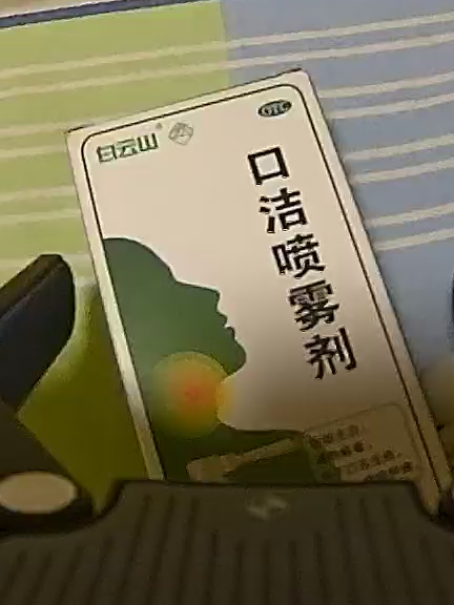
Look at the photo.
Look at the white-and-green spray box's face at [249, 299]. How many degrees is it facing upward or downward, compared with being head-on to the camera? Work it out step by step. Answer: Normal (right, down, forward): [-0.04, -0.19, -0.98]
Result: 11 degrees upward
